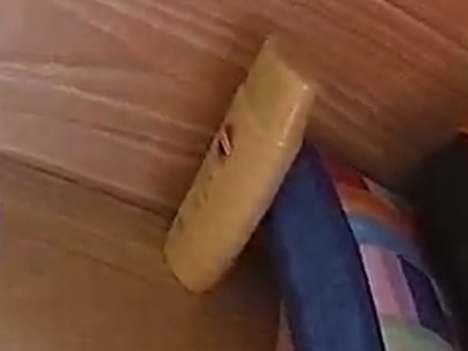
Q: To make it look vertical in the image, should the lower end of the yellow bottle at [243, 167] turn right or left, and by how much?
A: turn it right by 26°
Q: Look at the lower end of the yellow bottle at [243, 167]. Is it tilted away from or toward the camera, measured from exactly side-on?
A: away
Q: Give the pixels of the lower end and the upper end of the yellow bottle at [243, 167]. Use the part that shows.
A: [182, 284] and [298, 48]
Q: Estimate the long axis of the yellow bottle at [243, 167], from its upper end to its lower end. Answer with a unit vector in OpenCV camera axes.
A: (-0.45, 0.80, 0.39)
